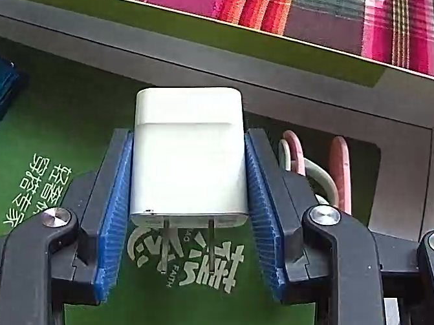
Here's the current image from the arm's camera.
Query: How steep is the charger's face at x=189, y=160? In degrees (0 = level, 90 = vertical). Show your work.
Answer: Normal (right, down, forward): [0.02, -0.25, -0.97]
Up: [0.02, -0.28, -0.96]
Result: 2°
